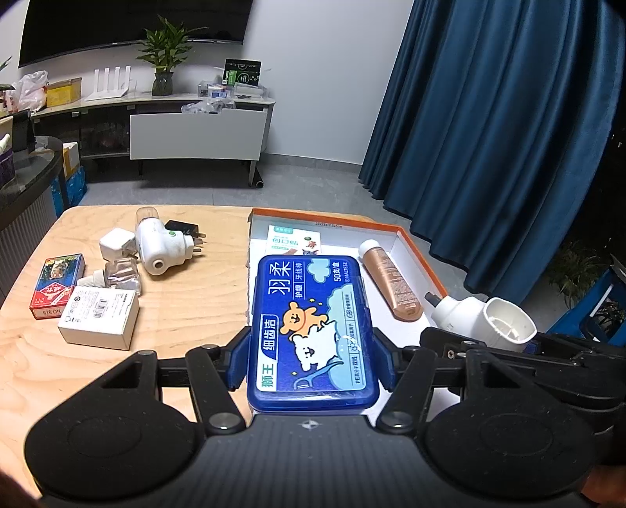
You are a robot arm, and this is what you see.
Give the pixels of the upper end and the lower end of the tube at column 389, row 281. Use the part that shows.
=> column 364, row 241 and column 413, row 322
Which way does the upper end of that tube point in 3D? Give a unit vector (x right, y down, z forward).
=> x=-0.35, y=-0.73, z=0.59
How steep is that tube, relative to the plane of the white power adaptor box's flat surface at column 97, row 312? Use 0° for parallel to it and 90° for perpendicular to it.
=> 10 degrees
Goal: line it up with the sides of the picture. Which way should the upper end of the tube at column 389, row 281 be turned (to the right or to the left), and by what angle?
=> Turn it right by 31 degrees
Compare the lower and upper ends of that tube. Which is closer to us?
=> Lower
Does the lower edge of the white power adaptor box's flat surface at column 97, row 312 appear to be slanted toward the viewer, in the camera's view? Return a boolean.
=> True
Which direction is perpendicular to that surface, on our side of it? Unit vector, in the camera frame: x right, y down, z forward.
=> x=0.22, y=-0.80, z=-0.55
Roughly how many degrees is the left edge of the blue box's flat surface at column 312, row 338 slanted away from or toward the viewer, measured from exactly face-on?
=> Toward by 2 degrees
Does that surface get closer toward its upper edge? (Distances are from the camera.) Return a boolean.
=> False
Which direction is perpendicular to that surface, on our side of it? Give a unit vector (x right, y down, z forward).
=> x=0.03, y=-0.71, z=-0.70
